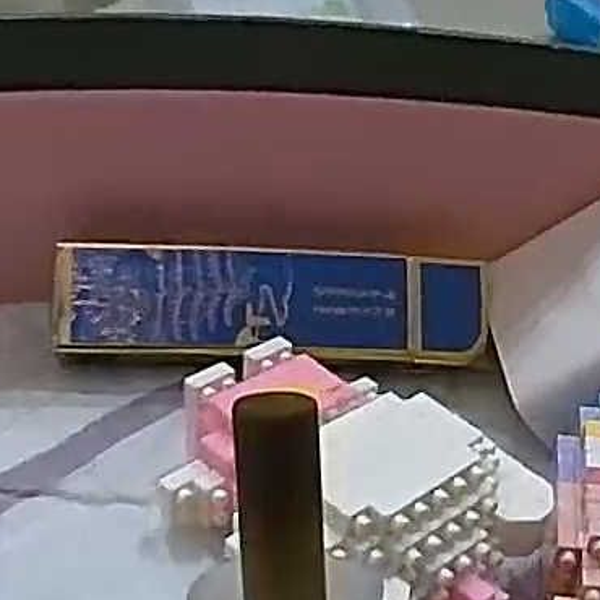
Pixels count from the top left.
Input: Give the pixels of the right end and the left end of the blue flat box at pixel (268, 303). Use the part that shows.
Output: (486, 314) and (49, 298)
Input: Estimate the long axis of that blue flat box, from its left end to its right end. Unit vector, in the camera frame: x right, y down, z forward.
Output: x=0.99, y=0.04, z=0.16
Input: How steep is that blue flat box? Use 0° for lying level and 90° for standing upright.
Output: 1 deg
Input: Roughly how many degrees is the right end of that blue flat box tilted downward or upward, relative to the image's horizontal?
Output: 2 deg downward
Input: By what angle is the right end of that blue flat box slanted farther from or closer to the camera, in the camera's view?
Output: 8 deg farther from the camera
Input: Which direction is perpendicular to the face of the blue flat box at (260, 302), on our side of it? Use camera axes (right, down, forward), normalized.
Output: x=0.17, y=-0.18, z=-0.97
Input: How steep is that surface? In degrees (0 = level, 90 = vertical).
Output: 40 deg
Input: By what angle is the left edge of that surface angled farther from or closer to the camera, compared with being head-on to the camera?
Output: 8 deg closer to the camera
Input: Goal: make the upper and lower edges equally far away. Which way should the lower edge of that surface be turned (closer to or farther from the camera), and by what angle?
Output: Turn it 10 deg farther from the camera
